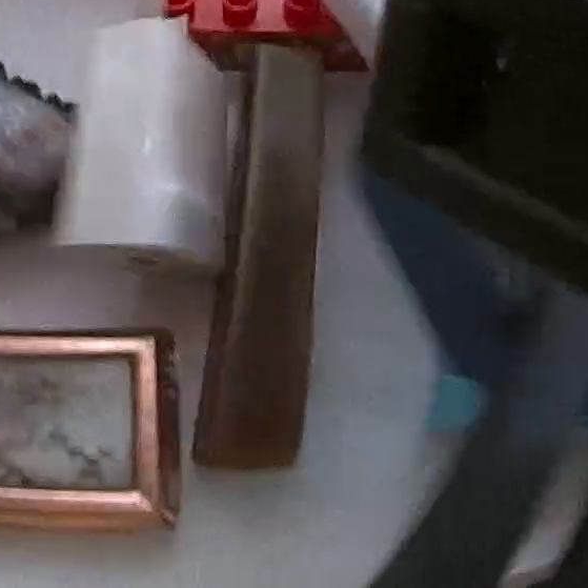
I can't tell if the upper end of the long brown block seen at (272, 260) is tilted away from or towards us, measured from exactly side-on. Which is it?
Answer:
away
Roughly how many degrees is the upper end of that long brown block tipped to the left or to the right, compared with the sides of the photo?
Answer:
7 degrees right
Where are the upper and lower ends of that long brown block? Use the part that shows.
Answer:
(290, 44) and (237, 470)
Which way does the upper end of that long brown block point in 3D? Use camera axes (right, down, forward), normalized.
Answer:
x=0.08, y=-0.96, z=0.25
